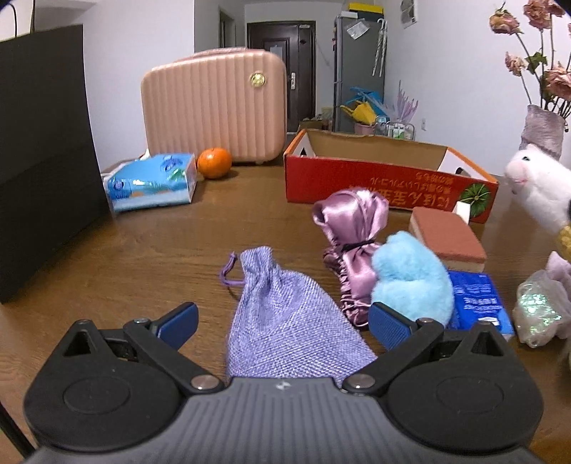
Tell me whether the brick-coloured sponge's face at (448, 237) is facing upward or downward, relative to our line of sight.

Up

